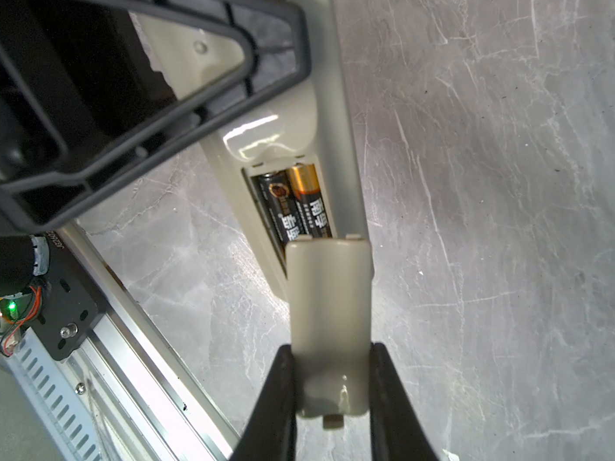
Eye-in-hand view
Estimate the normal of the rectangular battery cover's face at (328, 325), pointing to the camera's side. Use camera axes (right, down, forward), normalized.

x=-0.07, y=0.23, z=-0.97

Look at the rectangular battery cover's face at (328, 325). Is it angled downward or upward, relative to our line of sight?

Downward.

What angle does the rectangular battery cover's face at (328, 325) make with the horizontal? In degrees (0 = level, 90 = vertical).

16°.

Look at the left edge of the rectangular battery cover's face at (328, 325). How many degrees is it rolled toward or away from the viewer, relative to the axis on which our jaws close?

Toward the viewer by 1°.

